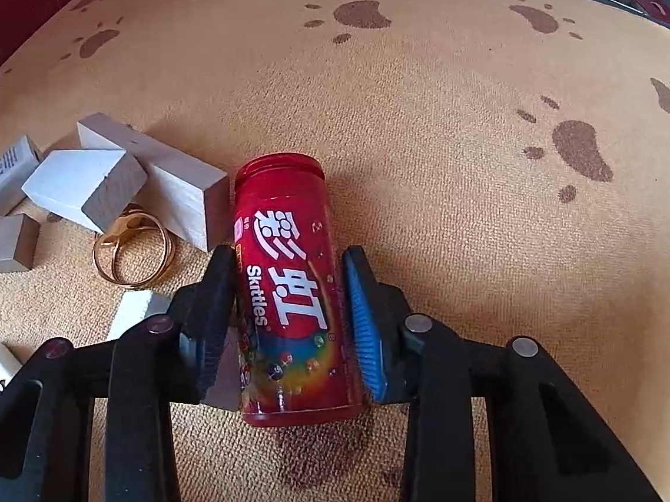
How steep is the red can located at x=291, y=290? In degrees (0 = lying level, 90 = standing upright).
2°
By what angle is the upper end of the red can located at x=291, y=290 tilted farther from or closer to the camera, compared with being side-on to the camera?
farther by 19°
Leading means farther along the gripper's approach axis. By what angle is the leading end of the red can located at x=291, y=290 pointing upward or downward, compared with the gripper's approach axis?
up by 38°
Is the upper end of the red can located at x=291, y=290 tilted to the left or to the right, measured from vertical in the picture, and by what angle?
left by 7°
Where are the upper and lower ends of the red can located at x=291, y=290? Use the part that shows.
x=276, y=153 and x=308, y=424
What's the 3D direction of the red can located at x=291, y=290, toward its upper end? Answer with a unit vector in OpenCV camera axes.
x=-0.17, y=-0.91, z=0.37
